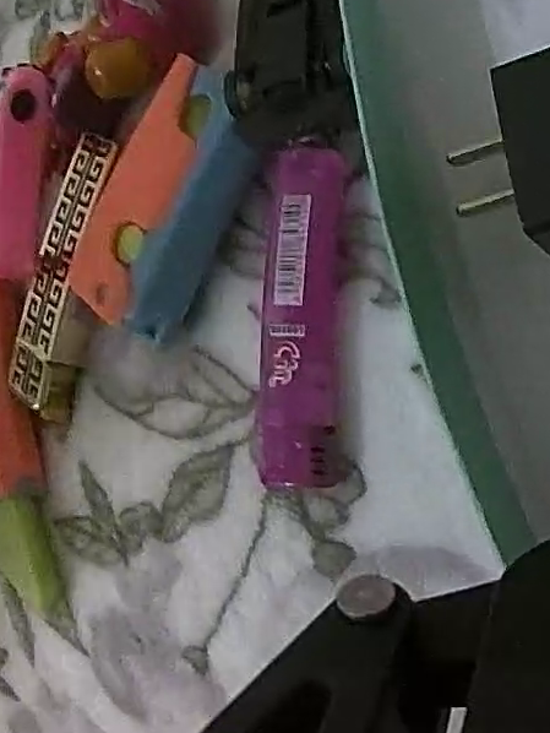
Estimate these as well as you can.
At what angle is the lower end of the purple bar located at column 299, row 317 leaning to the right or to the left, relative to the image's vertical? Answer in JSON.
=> {"direction": "left", "degrees": 3}
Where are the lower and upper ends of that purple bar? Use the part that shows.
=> column 297, row 489 and column 318, row 146
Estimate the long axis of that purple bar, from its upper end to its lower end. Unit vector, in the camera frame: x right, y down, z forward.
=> [-0.07, 1.00, -0.06]
